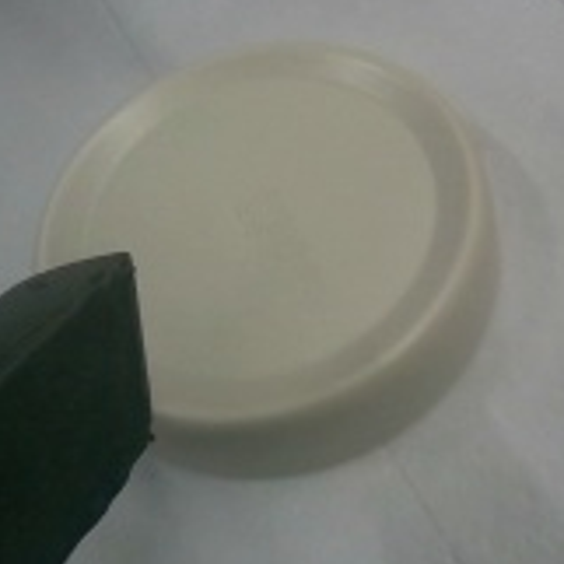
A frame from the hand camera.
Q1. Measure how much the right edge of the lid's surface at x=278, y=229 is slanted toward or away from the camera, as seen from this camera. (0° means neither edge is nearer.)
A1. toward the camera by 18°

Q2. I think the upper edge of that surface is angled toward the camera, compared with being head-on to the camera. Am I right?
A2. no

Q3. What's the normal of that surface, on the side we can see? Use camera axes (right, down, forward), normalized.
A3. [-0.26, -0.48, -0.84]

